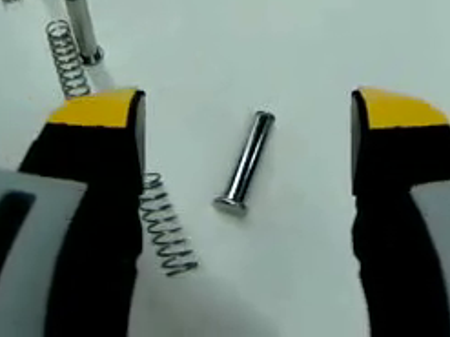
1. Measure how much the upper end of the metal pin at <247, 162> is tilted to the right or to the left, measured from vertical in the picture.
20 deg right
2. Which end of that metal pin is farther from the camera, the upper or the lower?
upper
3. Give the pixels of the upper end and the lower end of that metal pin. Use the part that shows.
<265, 111> and <228, 212>
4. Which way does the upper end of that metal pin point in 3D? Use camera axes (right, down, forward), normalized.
x=0.33, y=-0.86, z=0.40
